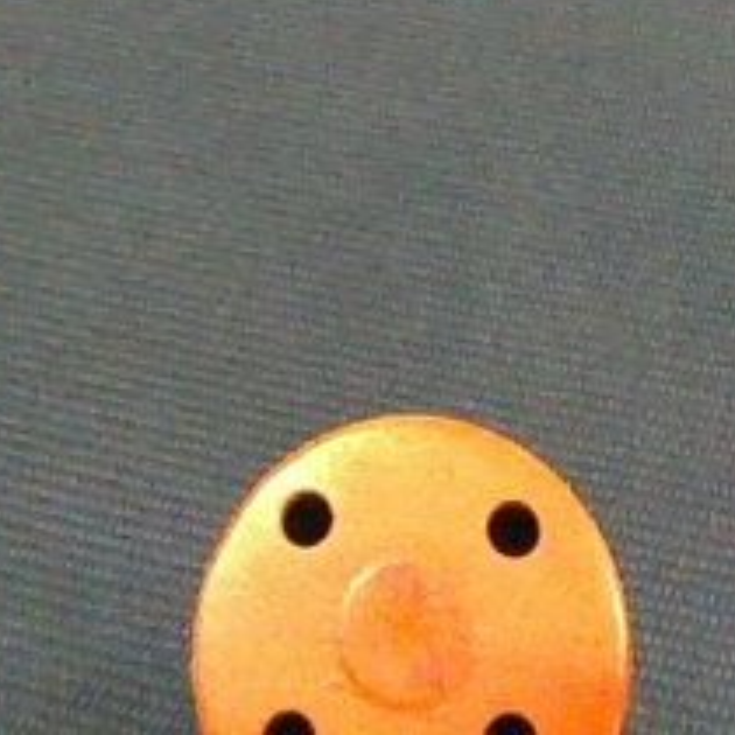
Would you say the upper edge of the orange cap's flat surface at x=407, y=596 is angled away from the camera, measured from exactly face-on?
yes
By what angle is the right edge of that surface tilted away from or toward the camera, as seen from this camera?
0 degrees
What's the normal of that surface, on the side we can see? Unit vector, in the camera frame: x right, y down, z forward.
[-0.03, -0.32, -0.95]
